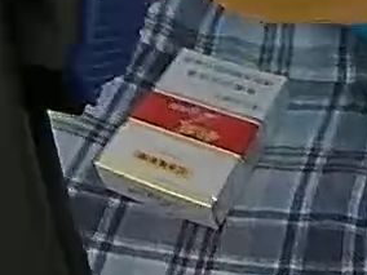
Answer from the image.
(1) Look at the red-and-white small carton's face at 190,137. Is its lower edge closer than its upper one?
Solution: yes
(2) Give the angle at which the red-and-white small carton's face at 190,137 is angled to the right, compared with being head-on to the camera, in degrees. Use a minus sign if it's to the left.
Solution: -7
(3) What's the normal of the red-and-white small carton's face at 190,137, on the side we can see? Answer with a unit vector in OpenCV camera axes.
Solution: [-0.10, -0.64, -0.77]
